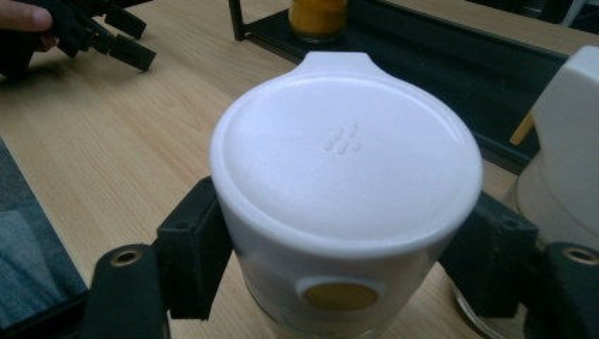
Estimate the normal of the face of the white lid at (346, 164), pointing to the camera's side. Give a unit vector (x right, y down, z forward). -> [-0.01, -0.62, -0.79]
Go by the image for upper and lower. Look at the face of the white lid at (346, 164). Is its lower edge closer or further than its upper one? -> closer
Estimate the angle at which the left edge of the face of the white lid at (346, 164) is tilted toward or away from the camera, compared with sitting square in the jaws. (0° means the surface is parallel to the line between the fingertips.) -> 1 degree away
